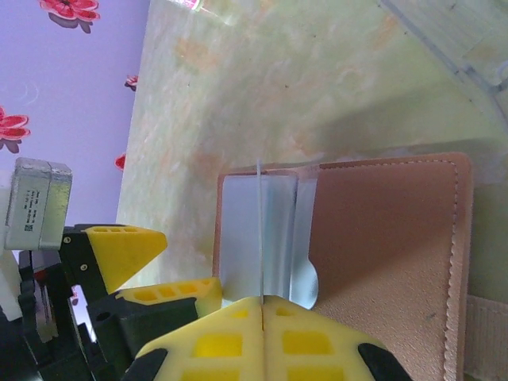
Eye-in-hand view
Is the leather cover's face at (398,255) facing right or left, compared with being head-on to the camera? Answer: left
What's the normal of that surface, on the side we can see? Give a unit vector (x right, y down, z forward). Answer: (-0.83, -0.12, -0.55)
